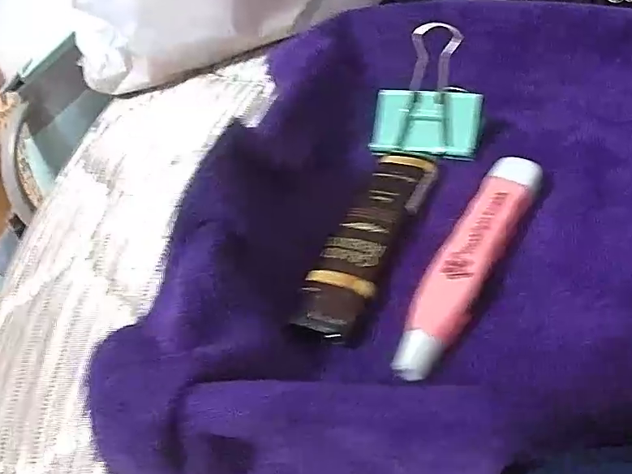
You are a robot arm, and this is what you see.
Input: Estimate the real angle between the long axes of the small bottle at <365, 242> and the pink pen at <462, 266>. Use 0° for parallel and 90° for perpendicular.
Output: 7 degrees
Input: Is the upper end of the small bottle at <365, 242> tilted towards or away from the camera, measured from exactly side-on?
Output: away
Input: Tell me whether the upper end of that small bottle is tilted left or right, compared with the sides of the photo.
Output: right
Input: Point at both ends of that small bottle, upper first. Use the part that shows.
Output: <418, 151> and <318, 337>
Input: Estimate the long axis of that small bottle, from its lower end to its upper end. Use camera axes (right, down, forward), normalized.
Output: (0.45, -0.74, 0.50)
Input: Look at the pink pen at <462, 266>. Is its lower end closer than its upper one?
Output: yep
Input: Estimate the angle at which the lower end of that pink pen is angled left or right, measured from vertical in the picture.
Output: 29 degrees left
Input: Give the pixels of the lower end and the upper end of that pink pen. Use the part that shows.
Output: <404, 379> and <526, 157>
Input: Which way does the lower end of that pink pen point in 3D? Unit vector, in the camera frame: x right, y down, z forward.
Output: (-0.54, 0.73, -0.41)
